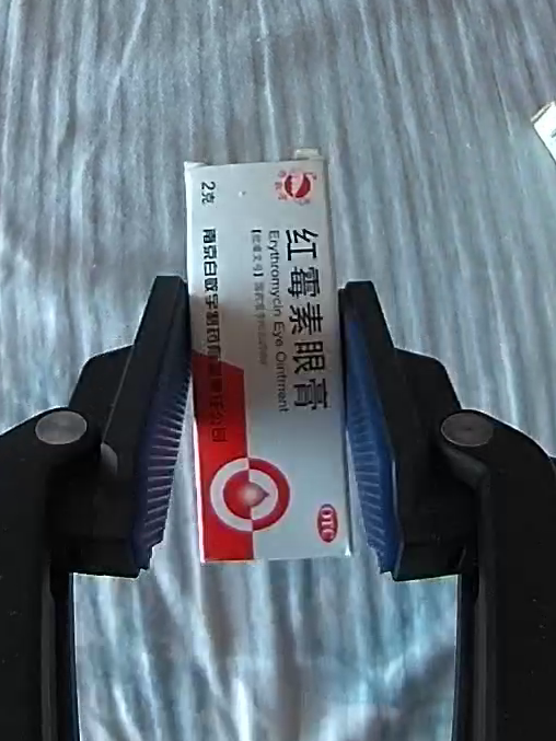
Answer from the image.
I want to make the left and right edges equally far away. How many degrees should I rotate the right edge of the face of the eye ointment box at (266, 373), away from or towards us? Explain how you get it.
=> Normal (right, down, forward): (-0.03, 0.02, -1.00)
Result: Turn it 3° away from us.
